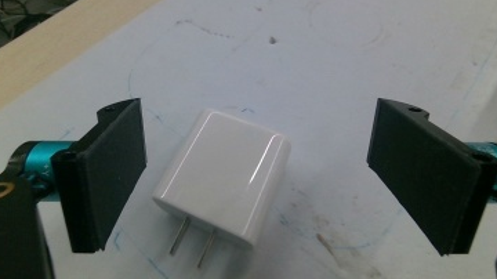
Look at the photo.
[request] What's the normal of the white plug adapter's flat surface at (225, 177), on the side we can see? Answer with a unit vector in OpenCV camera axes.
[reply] [0.02, -0.43, -0.90]
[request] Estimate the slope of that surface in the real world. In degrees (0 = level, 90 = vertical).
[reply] 2 degrees
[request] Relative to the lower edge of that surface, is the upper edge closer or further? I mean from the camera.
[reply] further
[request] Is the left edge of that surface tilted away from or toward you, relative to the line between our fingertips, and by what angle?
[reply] 2 degrees away from me
